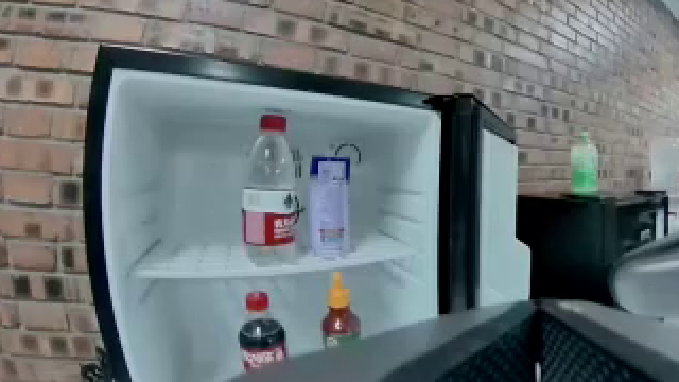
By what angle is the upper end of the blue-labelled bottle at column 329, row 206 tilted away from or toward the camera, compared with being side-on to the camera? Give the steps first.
Ends: upper column 329, row 157; lower column 330, row 255
Axis, lower to upper (right, down, forward): x=0.00, y=-1.00, z=-0.07
Result: toward by 7°
